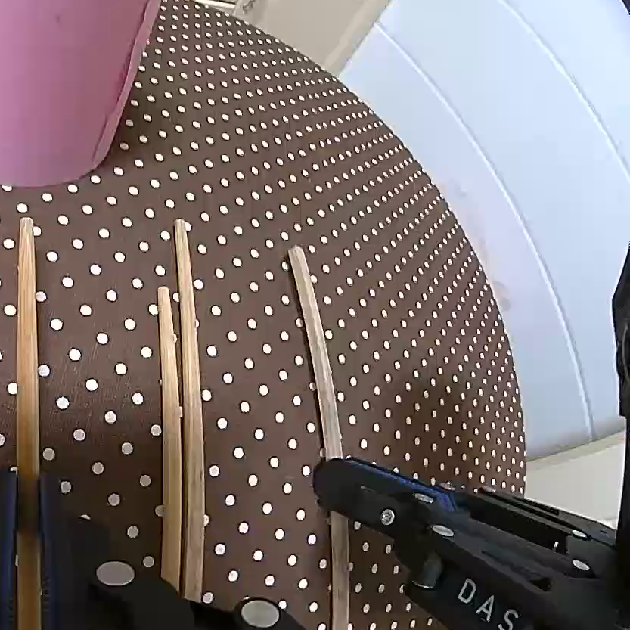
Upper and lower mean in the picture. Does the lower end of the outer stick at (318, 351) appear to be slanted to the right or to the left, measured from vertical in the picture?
right
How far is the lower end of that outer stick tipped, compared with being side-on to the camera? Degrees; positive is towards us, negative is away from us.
15
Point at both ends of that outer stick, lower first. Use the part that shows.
(334, 458) and (292, 246)
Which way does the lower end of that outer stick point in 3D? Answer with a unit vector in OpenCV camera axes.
x=0.22, y=0.92, z=-0.32
